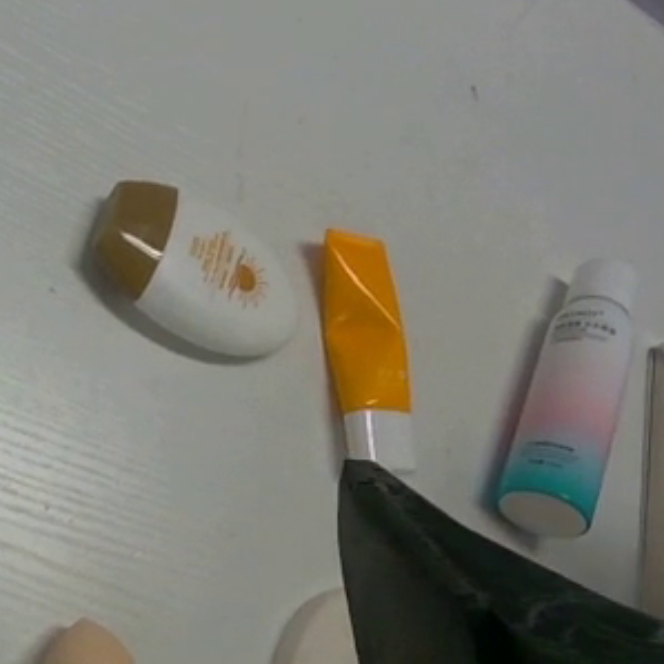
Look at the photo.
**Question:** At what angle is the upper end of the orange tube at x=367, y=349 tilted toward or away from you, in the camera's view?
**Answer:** 15 degrees away from me

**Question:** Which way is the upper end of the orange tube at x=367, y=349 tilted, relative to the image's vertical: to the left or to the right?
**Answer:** to the left

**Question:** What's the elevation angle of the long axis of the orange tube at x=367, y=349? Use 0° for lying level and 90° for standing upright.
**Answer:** 1 degree

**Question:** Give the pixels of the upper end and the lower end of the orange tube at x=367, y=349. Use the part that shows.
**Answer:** x=349, y=226 and x=386, y=472

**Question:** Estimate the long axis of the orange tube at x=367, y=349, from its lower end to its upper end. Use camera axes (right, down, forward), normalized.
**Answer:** [-0.14, -0.95, 0.28]

